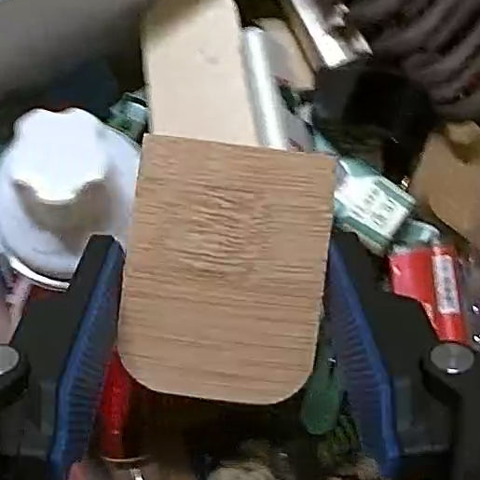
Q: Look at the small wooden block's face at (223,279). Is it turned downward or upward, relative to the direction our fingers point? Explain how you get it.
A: Normal (right, down, forward): x=0.03, y=0.04, z=-1.00
Fingers: x=-0.05, y=-0.49, z=0.87
Result: Up.
